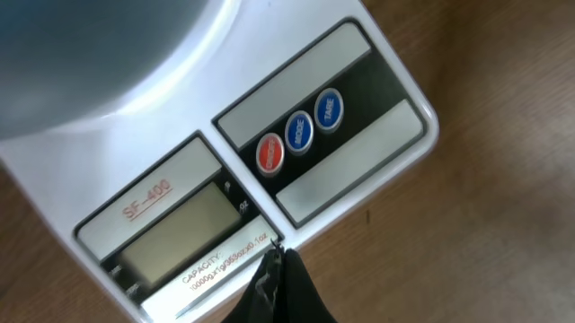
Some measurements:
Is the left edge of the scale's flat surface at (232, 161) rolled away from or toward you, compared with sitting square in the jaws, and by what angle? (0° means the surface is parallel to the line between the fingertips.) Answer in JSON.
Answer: {"direction": "toward", "degrees": 1}
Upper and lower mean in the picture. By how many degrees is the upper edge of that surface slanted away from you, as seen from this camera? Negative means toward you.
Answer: -7
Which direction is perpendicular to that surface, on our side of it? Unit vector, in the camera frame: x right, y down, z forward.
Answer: (0.02, 0.11, -0.99)
